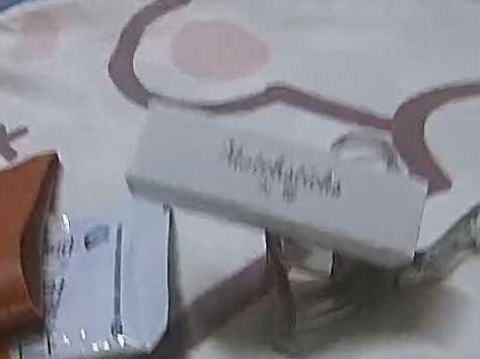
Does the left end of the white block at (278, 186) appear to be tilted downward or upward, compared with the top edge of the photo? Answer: upward
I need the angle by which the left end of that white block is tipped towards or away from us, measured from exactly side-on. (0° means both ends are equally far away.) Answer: towards us by 3°
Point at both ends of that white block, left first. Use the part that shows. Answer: (136, 141) and (420, 235)
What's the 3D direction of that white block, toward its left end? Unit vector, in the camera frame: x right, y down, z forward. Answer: (-0.95, -0.31, 0.01)
